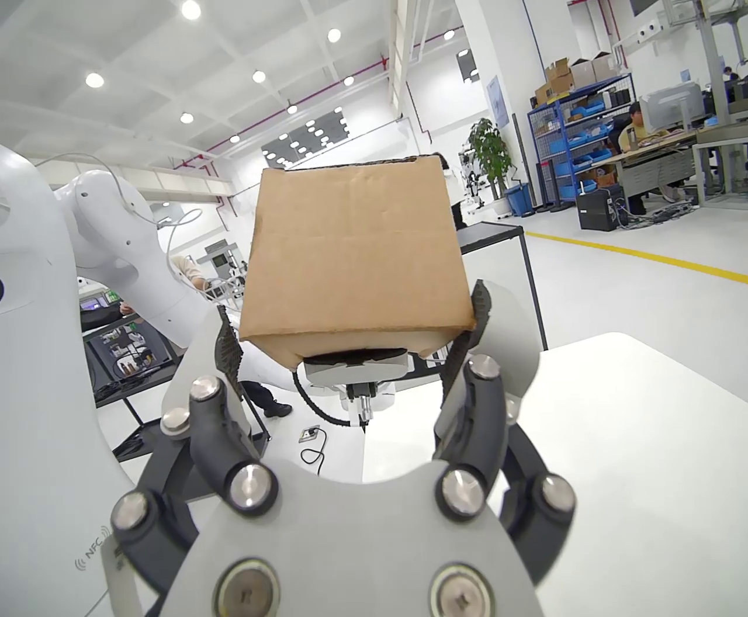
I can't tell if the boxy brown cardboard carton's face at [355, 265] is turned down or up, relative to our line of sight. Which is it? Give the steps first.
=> Normal (right, down, forward): x=0.03, y=-0.30, z=-0.95
Result: up
